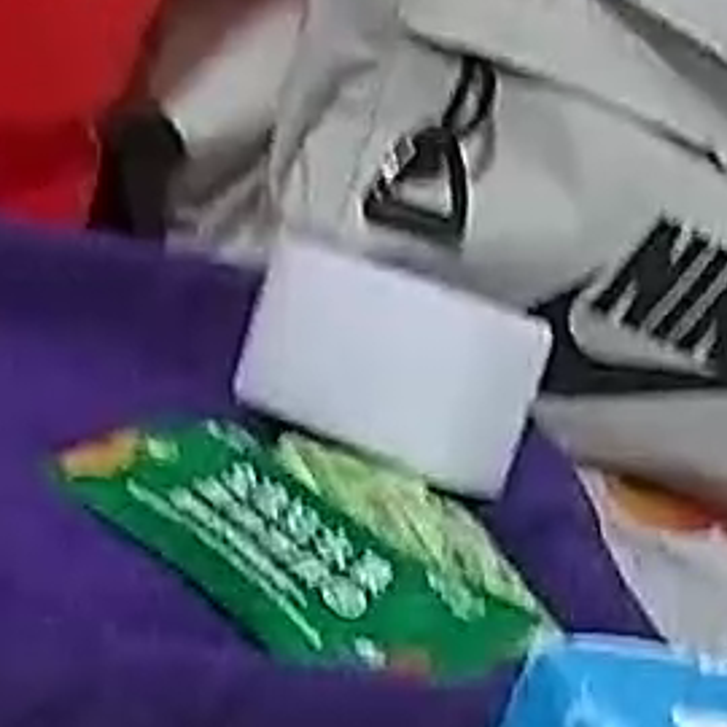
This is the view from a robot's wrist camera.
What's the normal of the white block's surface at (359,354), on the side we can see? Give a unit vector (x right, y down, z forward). x=-0.57, y=-0.17, z=-0.81
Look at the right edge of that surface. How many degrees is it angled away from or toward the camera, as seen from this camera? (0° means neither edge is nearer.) 35° toward the camera.
